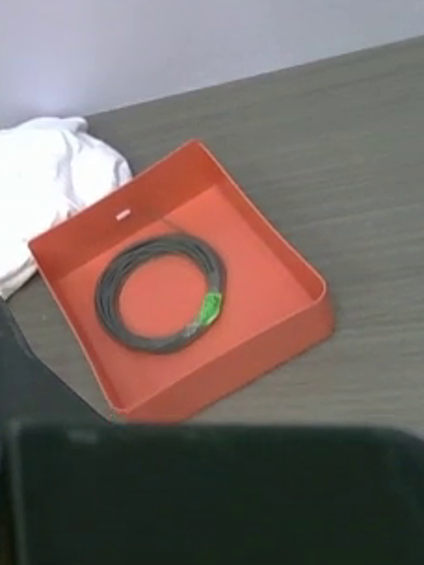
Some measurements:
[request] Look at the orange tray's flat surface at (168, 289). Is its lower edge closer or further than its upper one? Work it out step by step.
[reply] Normal (right, down, forward): x=-0.24, y=-0.50, z=-0.83
Result: closer
